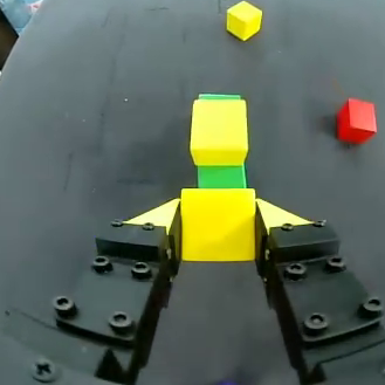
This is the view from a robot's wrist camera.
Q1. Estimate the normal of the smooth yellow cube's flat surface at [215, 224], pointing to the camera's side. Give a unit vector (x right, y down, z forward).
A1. [-0.10, -0.09, -0.99]

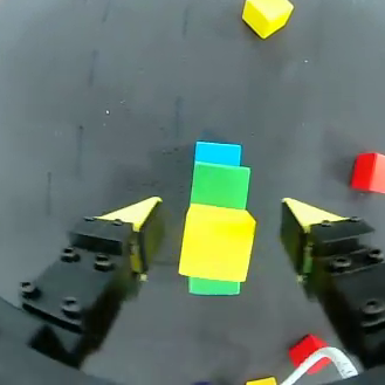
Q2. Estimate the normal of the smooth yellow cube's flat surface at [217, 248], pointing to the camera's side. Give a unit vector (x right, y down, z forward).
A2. [-0.06, 0.11, -0.99]

